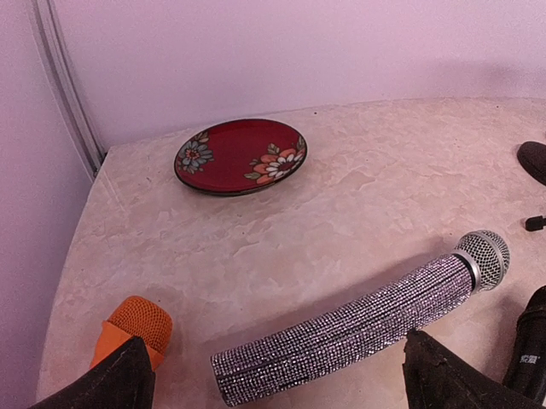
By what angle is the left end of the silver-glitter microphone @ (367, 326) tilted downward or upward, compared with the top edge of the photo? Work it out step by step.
Ends: left (217, 382); right (506, 244)
Result: down by 26 deg

